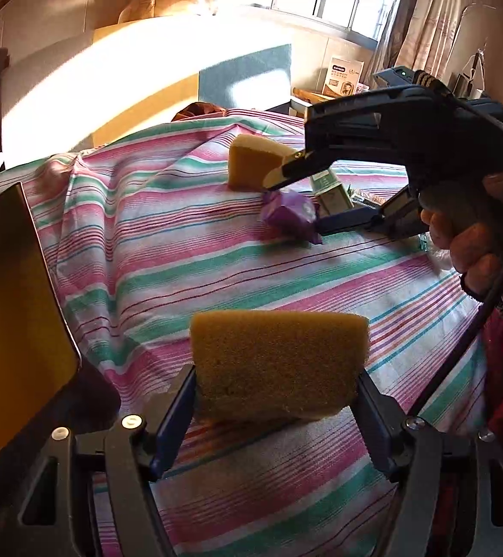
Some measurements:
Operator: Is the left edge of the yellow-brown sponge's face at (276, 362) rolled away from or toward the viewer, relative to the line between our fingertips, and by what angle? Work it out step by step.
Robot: Normal (right, down, forward): (-0.13, -0.18, -0.97)
Line between the fingertips: (1.00, 0.00, -0.07)
Result: Away by 4 deg.
